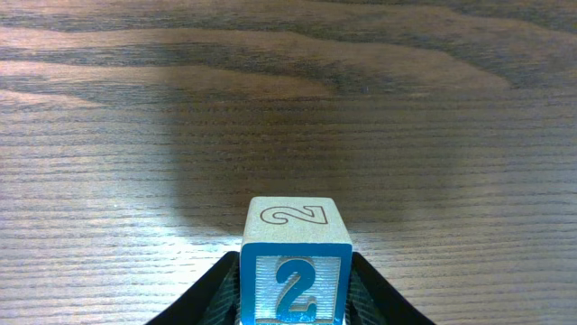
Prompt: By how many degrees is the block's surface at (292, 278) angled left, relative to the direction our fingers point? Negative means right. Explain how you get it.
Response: Normal (right, down, forward): (0.05, 0.28, -0.96)
Fingers: (0.01, -0.44, 0.90)
Result: -3

